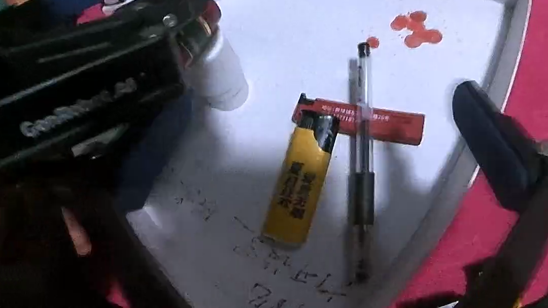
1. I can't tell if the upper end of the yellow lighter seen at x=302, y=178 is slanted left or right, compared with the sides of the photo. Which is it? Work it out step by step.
Ends: upper x=320, y=112; lower x=282, y=243
Result: Right.
